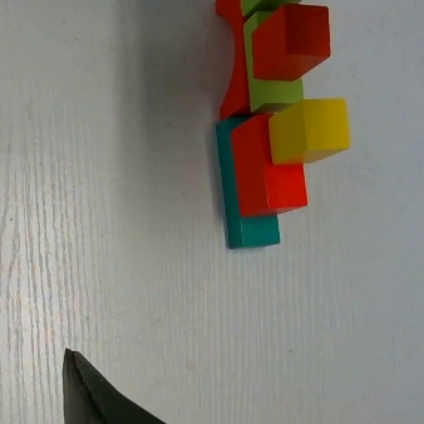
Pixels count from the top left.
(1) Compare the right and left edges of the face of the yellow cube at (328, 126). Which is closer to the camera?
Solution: left
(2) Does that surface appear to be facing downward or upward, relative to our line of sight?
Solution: up
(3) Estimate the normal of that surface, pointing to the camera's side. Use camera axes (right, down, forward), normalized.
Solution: x=0.49, y=-0.21, z=-0.84
